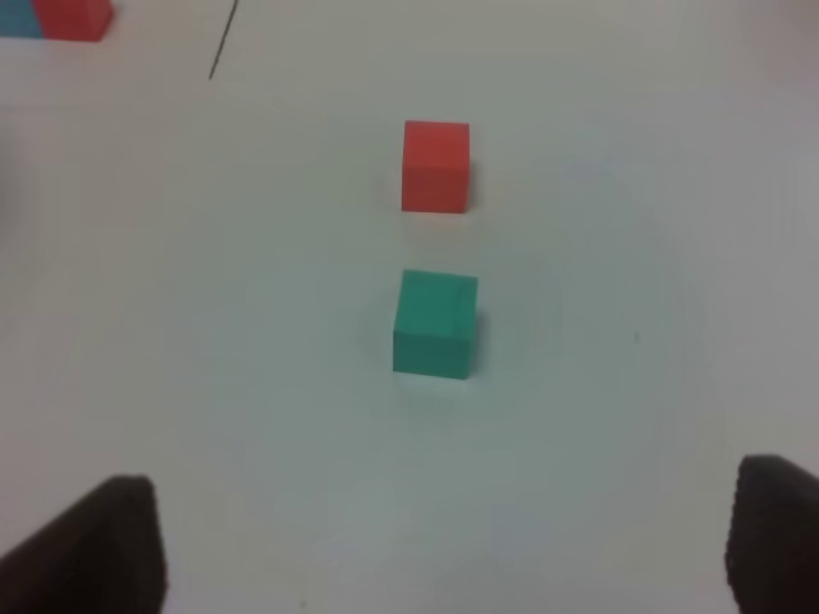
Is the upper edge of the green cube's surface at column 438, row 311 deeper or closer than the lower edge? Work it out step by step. Normal (right, down, forward): (0.03, -0.56, -0.83)
Result: deeper
